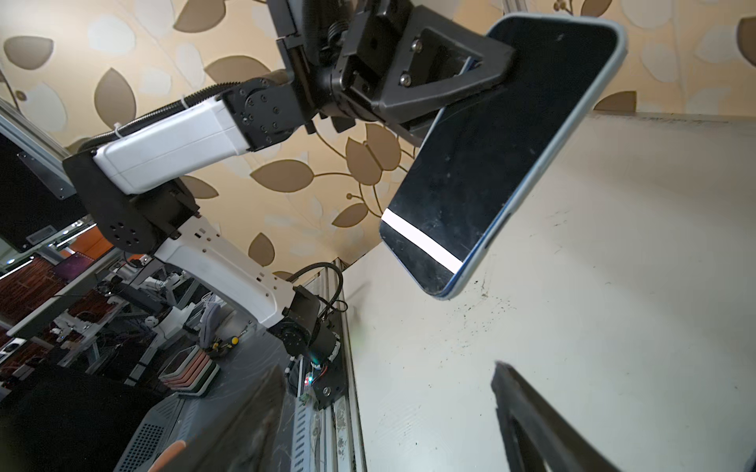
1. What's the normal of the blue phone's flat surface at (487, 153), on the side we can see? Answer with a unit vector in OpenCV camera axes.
(-0.67, -0.13, -0.73)
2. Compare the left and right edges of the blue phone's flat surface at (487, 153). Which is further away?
The left edge
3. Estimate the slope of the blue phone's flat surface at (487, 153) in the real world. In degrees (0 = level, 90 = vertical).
37°
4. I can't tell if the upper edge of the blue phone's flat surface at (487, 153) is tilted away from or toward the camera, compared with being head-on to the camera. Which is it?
Away from the camera
